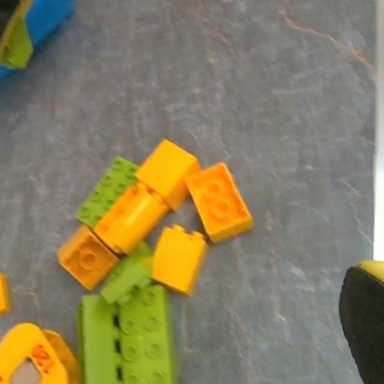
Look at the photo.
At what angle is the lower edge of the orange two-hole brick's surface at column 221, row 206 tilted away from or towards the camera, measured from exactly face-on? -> 19 degrees towards the camera.
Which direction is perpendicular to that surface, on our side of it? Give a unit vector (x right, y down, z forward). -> (-0.23, -0.36, -0.91)
